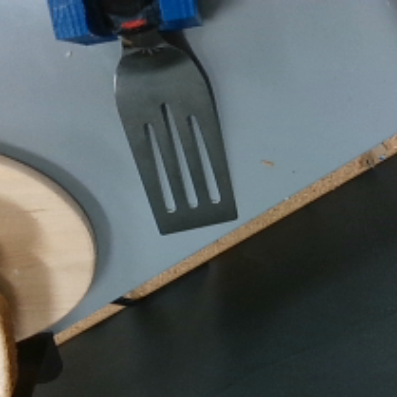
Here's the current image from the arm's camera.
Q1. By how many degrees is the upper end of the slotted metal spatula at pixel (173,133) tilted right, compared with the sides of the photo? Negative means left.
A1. -15

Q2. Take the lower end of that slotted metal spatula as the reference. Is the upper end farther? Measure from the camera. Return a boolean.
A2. False

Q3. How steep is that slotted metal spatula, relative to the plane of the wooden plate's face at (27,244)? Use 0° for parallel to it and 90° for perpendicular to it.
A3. 4°.

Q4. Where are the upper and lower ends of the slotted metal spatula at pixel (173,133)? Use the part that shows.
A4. (146,31) and (198,227)

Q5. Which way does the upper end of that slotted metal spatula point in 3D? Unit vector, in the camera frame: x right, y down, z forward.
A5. (-0.20, -0.82, -0.53)

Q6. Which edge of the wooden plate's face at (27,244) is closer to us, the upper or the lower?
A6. The upper edge.

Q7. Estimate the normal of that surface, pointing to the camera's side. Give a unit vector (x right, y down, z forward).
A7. (0.00, 0.49, -0.87)

